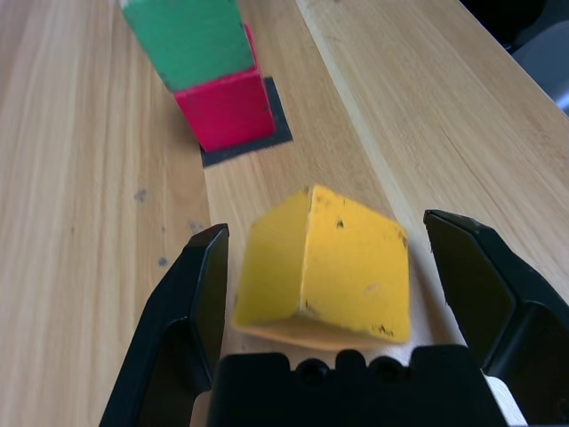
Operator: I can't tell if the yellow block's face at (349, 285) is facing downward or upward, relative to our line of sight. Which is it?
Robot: up
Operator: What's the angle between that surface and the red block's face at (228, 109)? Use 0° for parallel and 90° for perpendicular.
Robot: 76°
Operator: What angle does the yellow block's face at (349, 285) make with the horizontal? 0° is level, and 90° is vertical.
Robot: 38°
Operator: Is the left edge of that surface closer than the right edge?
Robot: yes
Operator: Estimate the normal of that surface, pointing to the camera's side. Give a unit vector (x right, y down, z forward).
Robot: (0.46, -0.34, -0.82)
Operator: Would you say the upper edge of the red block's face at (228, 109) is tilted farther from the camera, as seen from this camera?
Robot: no
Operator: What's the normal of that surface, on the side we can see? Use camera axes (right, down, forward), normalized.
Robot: (0.18, 0.83, -0.53)
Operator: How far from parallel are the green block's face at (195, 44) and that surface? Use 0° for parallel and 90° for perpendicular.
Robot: 2°
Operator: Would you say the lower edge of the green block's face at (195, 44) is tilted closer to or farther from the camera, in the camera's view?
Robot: farther
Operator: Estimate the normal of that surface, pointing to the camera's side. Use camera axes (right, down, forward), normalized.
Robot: (0.21, 0.82, -0.53)
